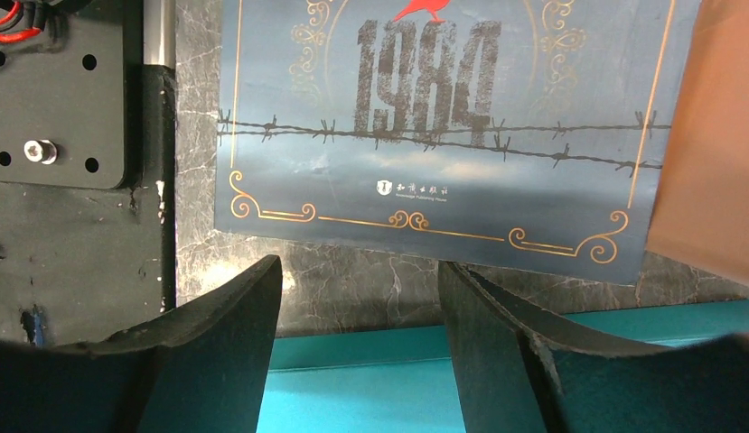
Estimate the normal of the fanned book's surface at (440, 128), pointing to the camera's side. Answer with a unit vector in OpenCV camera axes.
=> x=-0.20, y=0.10, z=-0.98
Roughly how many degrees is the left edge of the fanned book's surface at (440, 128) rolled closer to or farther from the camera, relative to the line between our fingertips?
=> 13° farther
